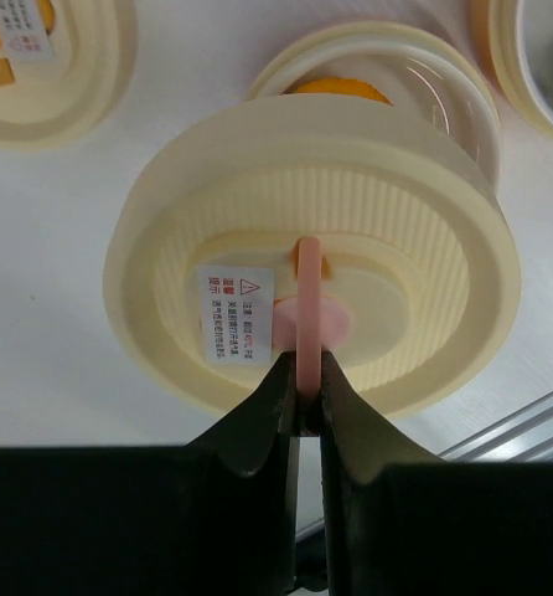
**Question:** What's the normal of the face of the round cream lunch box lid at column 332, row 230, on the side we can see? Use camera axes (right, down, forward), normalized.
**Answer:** x=-0.05, y=0.71, z=-0.70

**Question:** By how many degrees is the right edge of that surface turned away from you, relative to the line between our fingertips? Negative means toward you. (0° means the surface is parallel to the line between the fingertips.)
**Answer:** 0

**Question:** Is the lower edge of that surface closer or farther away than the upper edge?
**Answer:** Farther away.

